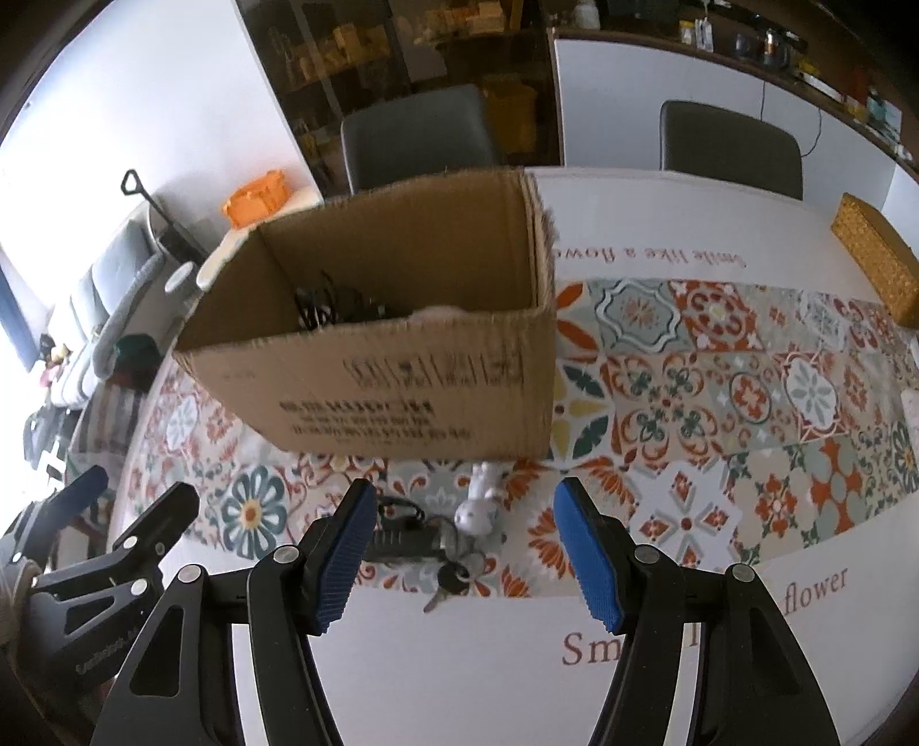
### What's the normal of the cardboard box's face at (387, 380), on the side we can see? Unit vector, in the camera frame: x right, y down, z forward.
[-0.09, 0.82, -0.57]

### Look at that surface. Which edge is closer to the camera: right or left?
Right

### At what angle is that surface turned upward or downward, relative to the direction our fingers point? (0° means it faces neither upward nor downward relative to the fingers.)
Down by 44°

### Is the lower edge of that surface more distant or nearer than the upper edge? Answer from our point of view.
More distant

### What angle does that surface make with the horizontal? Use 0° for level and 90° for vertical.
89°

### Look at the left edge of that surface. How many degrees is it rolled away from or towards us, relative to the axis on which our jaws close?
Away by 5°

